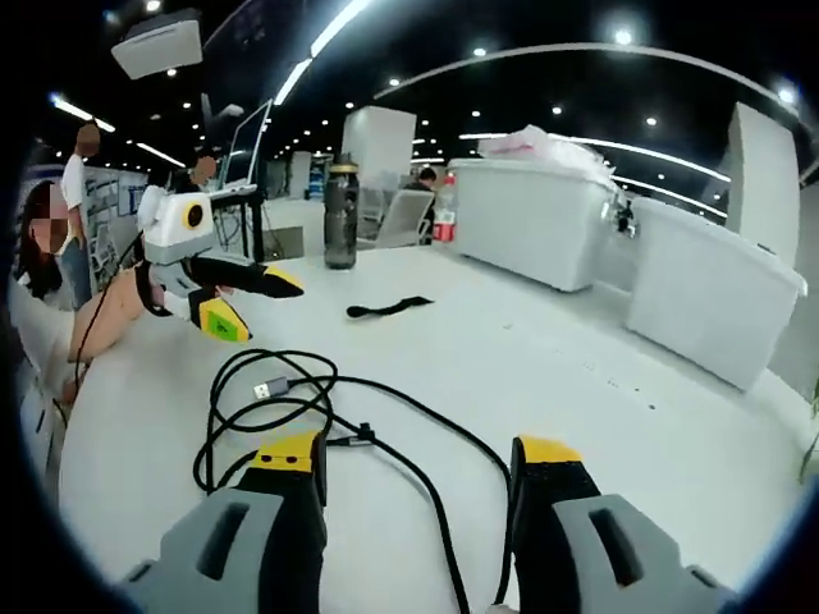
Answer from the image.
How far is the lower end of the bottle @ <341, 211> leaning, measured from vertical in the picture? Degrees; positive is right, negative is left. -2
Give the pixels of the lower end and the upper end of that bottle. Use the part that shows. <340, 269> and <344, 154>
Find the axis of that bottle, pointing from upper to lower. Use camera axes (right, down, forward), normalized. [-0.06, 0.93, 0.37]
